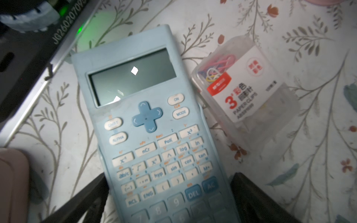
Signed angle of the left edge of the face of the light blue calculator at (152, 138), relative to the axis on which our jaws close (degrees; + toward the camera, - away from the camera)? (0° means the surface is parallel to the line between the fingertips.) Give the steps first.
Normal (right, down, forward): x=0.12, y=-0.08, z=-0.99
Line between the fingertips: x=1.00, y=0.00, z=0.06
Result: 3

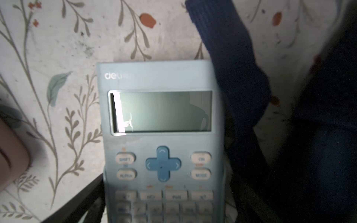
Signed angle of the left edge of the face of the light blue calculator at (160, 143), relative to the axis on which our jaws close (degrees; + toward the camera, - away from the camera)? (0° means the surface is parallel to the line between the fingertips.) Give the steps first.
Normal (right, down, forward): x=0.02, y=0.15, z=-0.99
Line between the fingertips: x=1.00, y=0.00, z=0.06
Result: -2

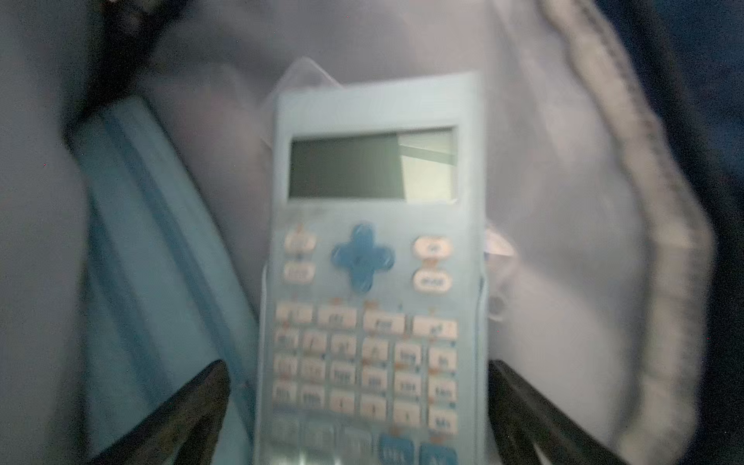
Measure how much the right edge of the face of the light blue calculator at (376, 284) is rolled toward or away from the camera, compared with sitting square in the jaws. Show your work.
Normal (right, down, forward): x=-0.21, y=-0.05, z=-0.98
Line between the fingertips: x=1.00, y=0.00, z=0.06
Result: 15 deg toward the camera

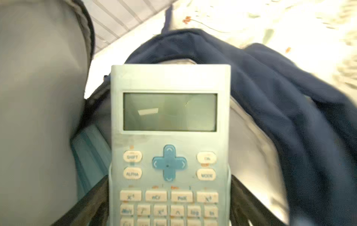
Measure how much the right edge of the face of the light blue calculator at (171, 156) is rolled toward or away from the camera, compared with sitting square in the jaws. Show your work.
Normal (right, down, forward): x=0.05, y=0.05, z=-1.00
Line between the fingertips: x=1.00, y=0.00, z=0.07
Result: 2 deg toward the camera

